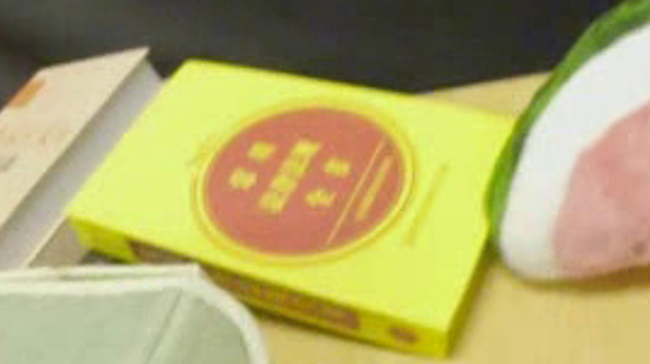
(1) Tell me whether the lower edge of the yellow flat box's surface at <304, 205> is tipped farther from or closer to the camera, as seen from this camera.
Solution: Closer to the camera.
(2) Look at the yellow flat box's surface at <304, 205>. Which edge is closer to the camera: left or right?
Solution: The right edge.
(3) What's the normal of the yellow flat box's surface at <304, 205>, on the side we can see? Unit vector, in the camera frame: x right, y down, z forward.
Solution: x=-0.10, y=-0.60, z=-0.79
